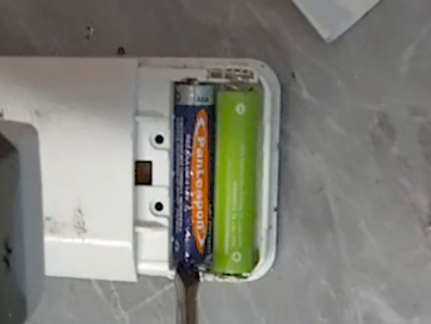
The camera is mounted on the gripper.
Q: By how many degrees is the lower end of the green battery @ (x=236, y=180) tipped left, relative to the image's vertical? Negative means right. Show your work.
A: Ends: lower (x=233, y=277); upper (x=238, y=82)
Result: 1
